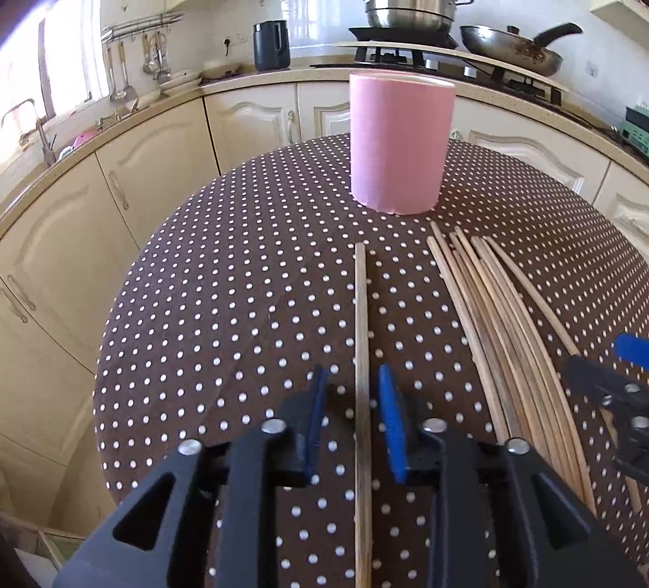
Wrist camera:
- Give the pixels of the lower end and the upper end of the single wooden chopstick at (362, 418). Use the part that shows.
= (363, 587) and (359, 243)
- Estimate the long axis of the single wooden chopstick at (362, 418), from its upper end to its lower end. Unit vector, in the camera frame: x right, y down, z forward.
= [-0.06, 0.78, -0.63]
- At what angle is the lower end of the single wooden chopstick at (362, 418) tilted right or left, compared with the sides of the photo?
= right by 1 degree
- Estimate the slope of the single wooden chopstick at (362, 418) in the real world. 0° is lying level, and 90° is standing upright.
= 1 degree
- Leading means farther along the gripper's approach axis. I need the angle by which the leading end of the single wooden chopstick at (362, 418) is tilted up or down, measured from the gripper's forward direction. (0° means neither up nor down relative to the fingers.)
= up by 37 degrees
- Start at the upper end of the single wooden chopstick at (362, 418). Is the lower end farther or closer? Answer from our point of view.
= closer
